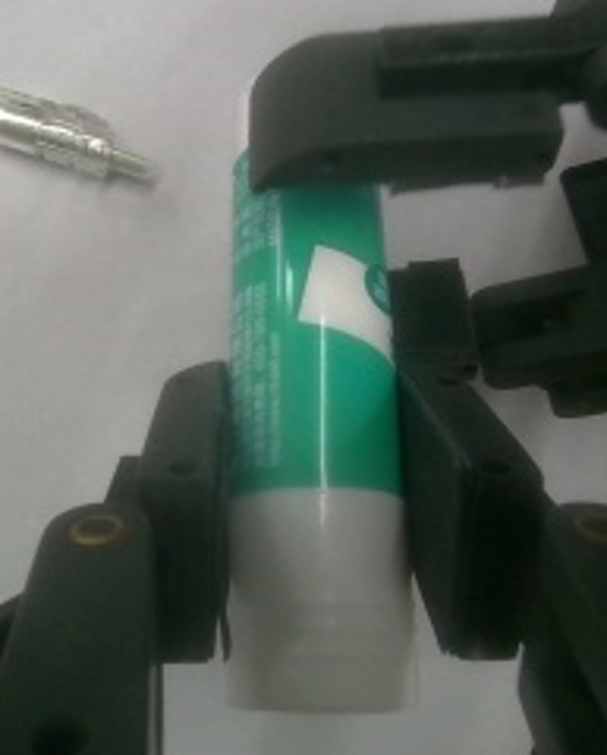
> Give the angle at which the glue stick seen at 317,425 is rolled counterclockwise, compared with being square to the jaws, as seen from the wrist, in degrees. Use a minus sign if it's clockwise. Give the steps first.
Ends: upper 318,153; lower 316,712
Axis, lower to upper (right, down, forward): x=0.01, y=-0.96, z=0.27
Fingers: x=-0.08, y=-0.30, z=0.95
Result: -2
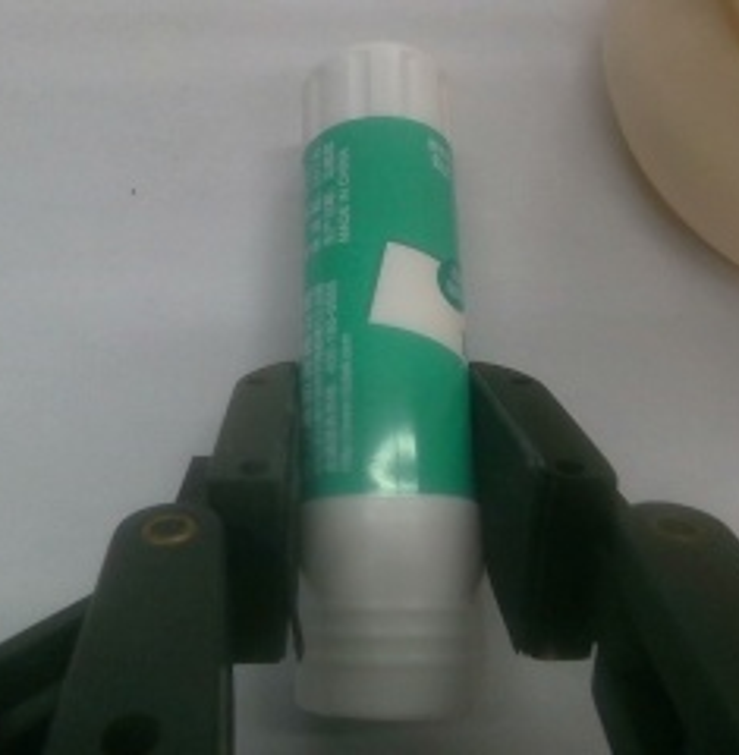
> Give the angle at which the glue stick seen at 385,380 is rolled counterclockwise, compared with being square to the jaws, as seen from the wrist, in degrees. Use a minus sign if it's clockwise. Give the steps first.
Ends: upper 374,44; lower 394,718
Axis, lower to upper (right, down, forward): x=-0.02, y=-0.99, z=0.16
Fingers: x=-0.07, y=-0.30, z=0.95
Result: 1
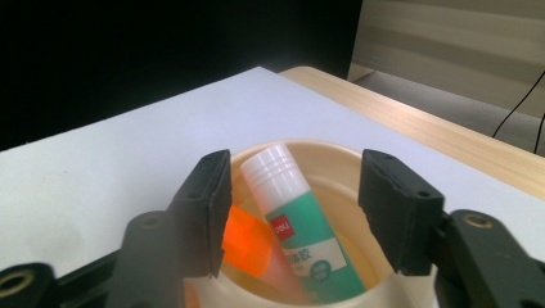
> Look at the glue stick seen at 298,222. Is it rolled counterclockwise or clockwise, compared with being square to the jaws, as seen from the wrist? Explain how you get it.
Ends: upper 259,152; lower 344,303
Axis, lower to upper (right, down, forward): x=-0.49, y=-0.86, z=0.13
Fingers: x=-0.01, y=-0.31, z=0.95
Result: CCW
